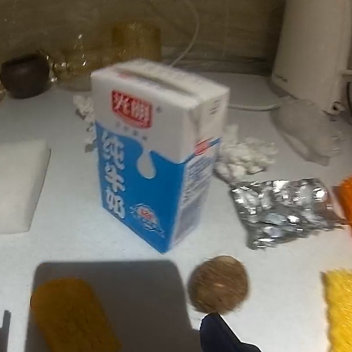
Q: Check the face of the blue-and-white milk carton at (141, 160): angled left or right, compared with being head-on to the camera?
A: left
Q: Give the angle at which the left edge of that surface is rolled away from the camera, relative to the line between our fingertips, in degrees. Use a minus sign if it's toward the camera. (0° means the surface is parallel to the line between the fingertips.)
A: 49
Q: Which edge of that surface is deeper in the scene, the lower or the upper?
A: the lower edge
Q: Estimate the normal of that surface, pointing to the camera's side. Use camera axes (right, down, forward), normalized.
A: (-0.58, 0.45, -0.68)
